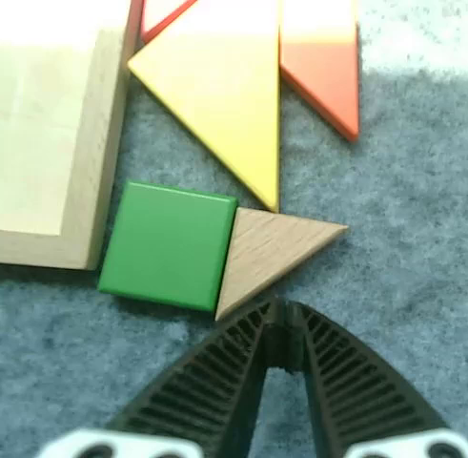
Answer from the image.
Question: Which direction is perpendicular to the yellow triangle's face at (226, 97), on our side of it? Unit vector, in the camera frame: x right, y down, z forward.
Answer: (-0.15, -0.17, -0.97)

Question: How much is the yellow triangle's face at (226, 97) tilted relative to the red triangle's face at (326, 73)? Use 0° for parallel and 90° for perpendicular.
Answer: 1 deg

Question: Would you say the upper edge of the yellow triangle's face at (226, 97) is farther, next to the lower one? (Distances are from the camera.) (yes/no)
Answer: Yes

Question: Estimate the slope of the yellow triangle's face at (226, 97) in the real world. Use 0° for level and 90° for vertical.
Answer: 1 deg

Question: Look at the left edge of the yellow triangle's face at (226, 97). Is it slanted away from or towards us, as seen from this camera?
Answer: Away

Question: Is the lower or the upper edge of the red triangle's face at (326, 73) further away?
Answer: Upper

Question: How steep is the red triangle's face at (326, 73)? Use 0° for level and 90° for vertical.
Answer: 1 deg

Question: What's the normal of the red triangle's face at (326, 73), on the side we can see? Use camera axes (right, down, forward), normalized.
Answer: (-0.14, -0.17, -0.98)

